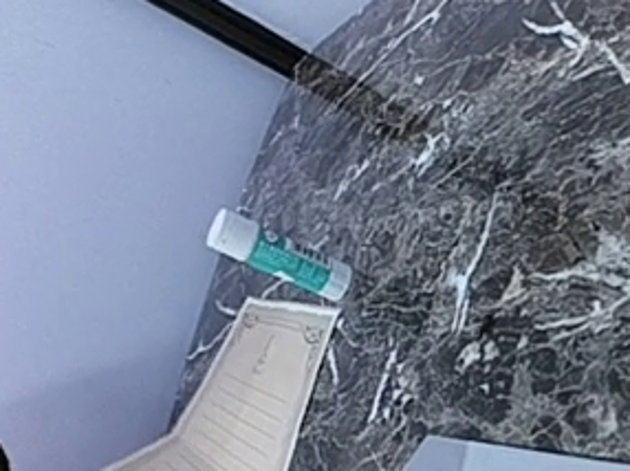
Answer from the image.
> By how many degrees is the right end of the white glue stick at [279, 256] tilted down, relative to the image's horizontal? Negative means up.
25
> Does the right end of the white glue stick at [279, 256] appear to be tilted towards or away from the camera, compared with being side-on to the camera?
away
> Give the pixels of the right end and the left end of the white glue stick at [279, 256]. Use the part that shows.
[347, 288] and [212, 224]
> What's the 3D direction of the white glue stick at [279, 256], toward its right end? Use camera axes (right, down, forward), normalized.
(0.85, 0.42, 0.32)
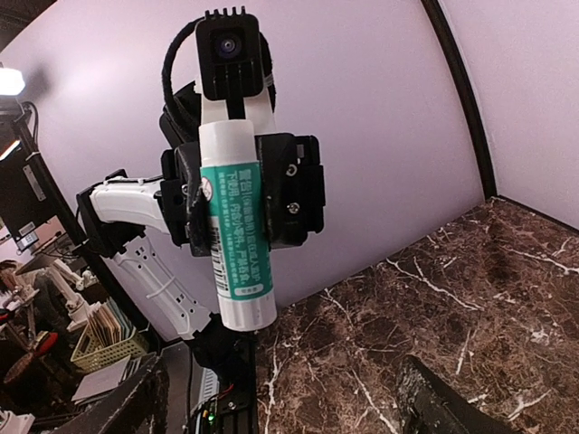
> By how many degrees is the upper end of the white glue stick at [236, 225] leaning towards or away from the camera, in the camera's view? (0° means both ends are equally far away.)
towards by 9 deg
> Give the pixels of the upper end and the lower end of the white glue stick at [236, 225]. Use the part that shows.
[223, 120] and [252, 330]
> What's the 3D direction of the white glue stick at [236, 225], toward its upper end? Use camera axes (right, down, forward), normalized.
(-0.11, -0.98, -0.14)
